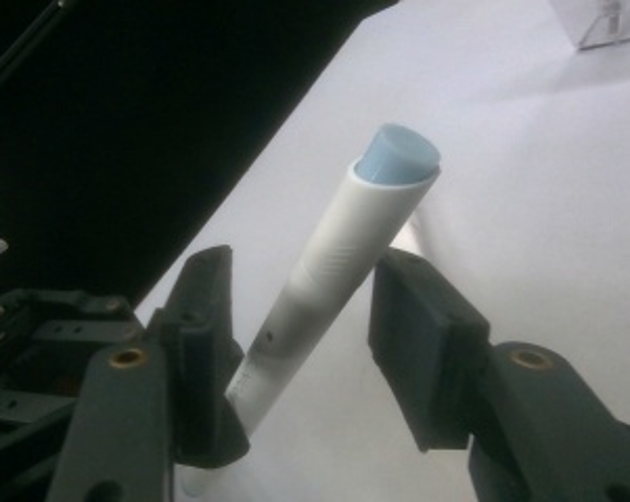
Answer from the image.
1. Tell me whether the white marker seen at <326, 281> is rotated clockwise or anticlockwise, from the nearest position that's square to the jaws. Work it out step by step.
Ends: lower <232, 423>; upper <421, 136>
Axis, upper to lower (right, down, forward): x=-0.41, y=0.70, z=0.59
Fingers: x=-0.12, y=-0.31, z=0.94
Result: clockwise
